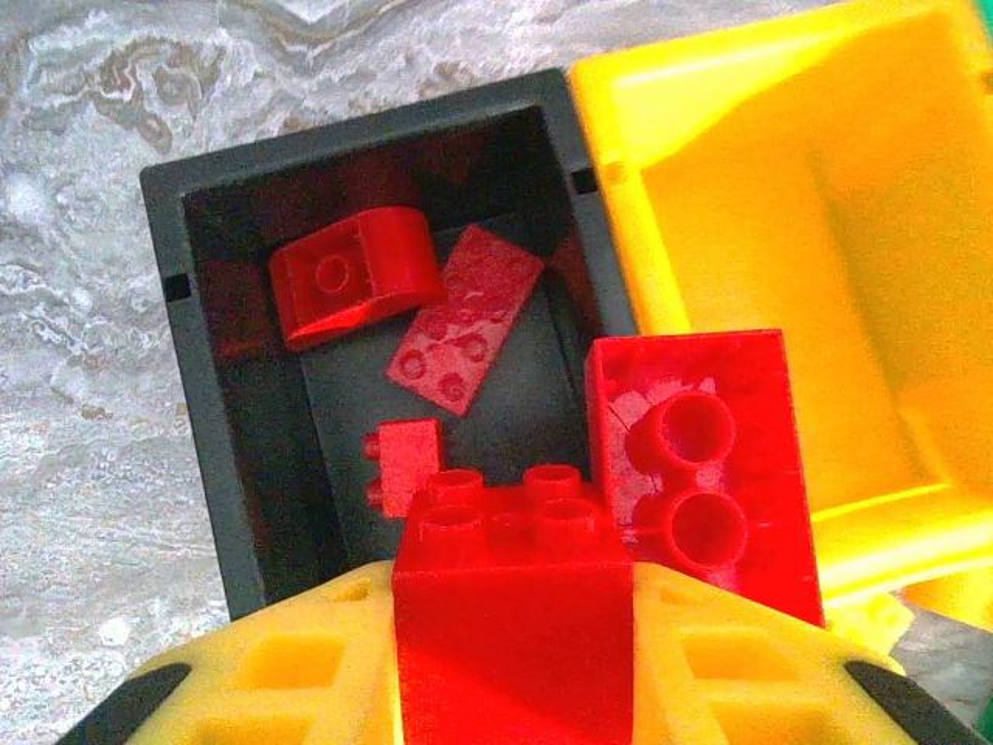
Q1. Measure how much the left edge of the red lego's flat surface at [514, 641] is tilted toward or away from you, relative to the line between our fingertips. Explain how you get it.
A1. Normal (right, down, forward): [0.02, 0.15, -0.99]
Line between the fingertips: [1.00, 0.00, -0.03]
Result: toward by 2°

